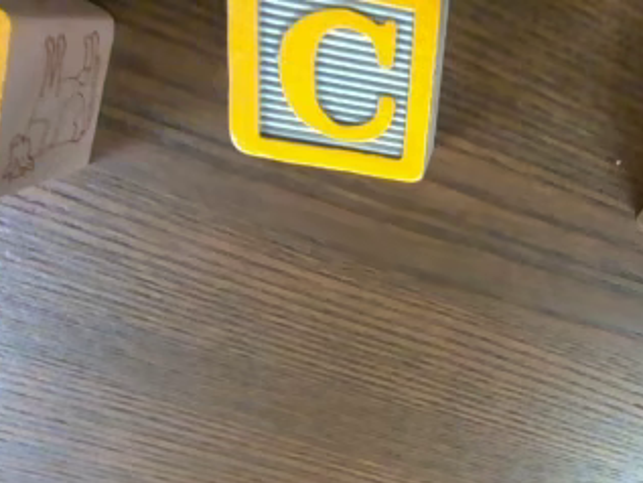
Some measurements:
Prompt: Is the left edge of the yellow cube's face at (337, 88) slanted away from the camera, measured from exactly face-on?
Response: Yep.

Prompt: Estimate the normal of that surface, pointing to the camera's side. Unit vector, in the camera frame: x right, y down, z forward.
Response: x=-0.19, y=0.30, z=-0.94

